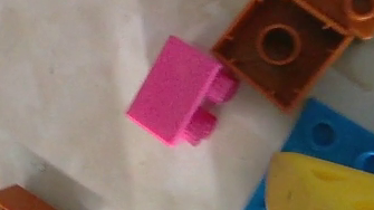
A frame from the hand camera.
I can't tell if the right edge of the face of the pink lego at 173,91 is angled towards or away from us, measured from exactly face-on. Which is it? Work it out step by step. Normal (right, down, forward): (-0.28, 0.05, -0.96)
Result: towards
